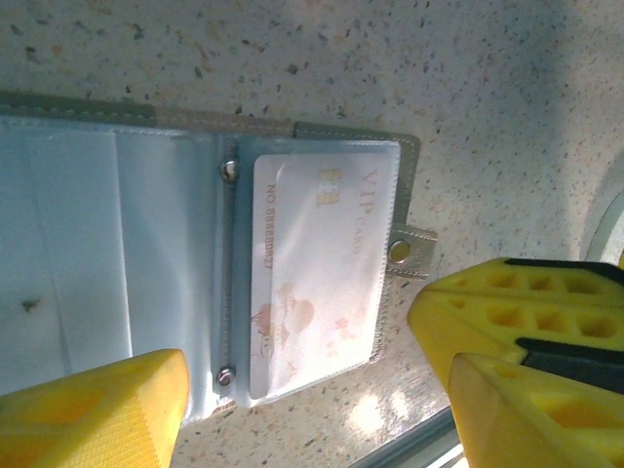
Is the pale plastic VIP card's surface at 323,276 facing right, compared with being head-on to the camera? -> yes
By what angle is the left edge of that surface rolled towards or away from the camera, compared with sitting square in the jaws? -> towards the camera by 34 degrees
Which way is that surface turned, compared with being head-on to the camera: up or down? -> down
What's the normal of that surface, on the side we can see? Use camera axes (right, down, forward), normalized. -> [0.55, 0.29, -0.78]
